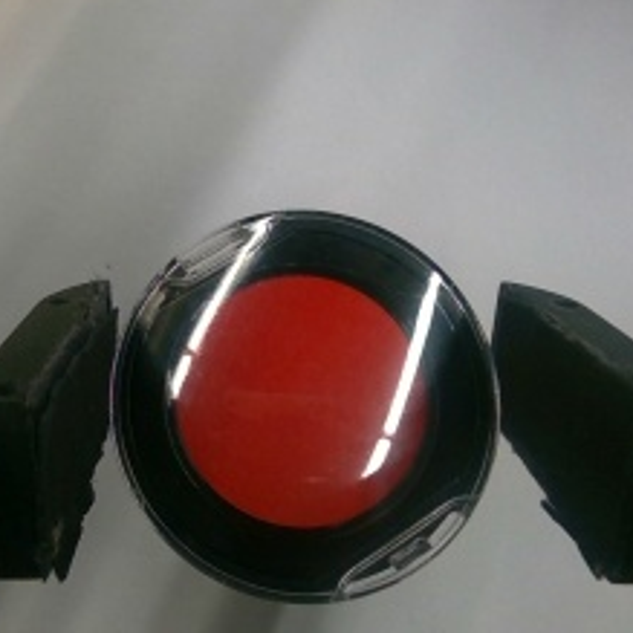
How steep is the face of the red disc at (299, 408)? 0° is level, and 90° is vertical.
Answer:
4 degrees
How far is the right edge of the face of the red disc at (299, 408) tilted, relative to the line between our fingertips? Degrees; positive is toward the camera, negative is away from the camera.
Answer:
-1
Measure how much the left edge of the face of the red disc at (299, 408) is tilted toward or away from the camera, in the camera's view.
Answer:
toward the camera by 5 degrees
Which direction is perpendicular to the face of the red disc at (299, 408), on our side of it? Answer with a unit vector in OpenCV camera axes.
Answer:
x=0.12, y=-0.24, z=-0.96
